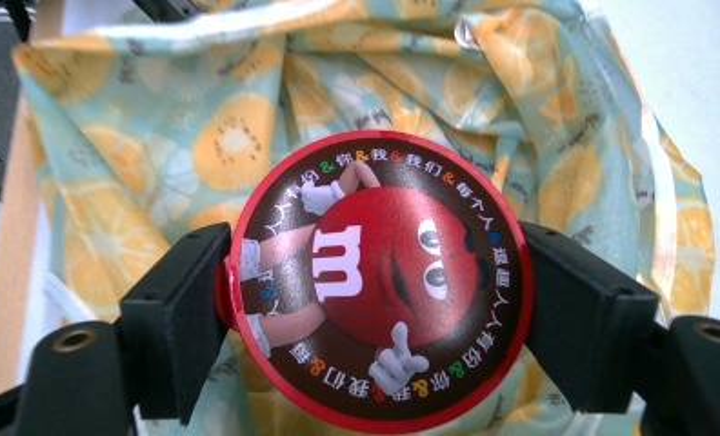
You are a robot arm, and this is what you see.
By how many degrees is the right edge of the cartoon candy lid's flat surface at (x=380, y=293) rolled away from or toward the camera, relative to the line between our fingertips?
away by 2 degrees
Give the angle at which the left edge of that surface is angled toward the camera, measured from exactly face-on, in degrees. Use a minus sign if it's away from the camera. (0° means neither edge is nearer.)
9
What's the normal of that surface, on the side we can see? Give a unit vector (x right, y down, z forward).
x=0.10, y=-0.20, z=-0.97
